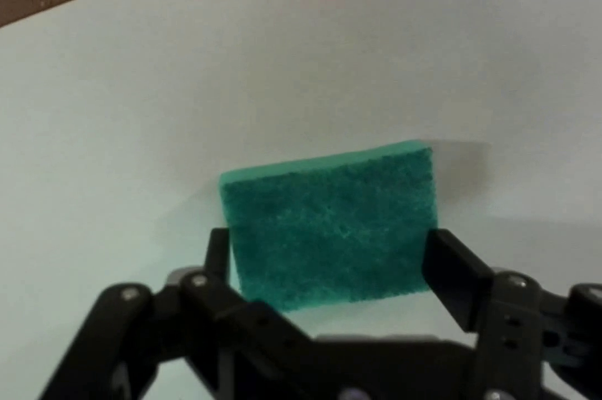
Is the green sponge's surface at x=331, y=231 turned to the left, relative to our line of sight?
No.

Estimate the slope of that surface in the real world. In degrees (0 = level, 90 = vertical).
3°.

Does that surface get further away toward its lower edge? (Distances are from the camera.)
Yes.

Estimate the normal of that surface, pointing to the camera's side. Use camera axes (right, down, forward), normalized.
[0.13, 0.24, -0.96]

